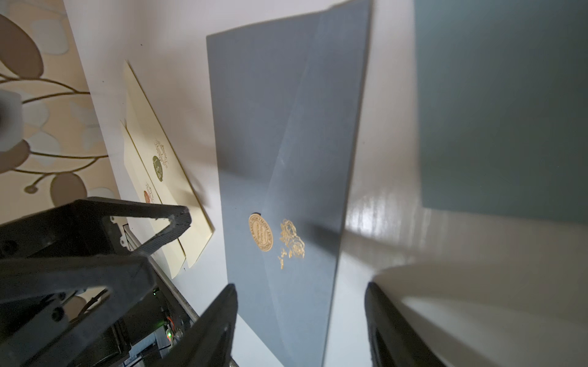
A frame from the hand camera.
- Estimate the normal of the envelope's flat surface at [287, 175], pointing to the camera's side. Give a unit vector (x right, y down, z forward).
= [-0.63, 0.28, -0.72]
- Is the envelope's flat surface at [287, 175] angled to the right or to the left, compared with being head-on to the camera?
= Left
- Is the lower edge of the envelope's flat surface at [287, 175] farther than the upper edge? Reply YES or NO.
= YES
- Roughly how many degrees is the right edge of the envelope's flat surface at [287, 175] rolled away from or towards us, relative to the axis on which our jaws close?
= Towards by 38°
